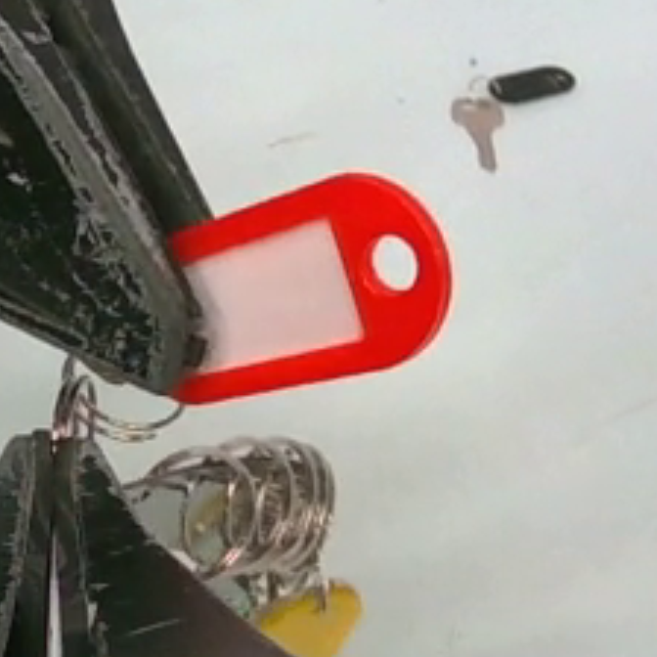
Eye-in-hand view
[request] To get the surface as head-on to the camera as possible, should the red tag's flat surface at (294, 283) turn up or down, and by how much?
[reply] turn it up by 12°
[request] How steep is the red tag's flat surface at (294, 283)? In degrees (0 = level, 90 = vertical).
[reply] 66°
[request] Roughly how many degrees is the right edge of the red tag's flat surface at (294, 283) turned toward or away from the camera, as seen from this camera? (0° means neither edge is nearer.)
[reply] toward by 36°
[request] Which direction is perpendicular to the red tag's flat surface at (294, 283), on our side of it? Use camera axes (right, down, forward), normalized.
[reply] x=-0.56, y=0.19, z=-0.81
